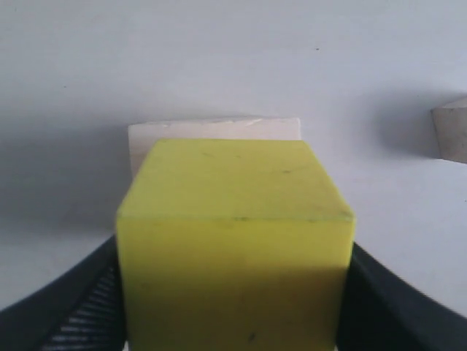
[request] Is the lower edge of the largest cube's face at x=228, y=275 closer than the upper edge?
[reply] No.
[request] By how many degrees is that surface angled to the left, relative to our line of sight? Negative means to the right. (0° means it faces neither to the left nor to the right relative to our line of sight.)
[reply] -2
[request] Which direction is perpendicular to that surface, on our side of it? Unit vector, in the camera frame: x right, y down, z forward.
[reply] (0.03, 0.40, -0.91)
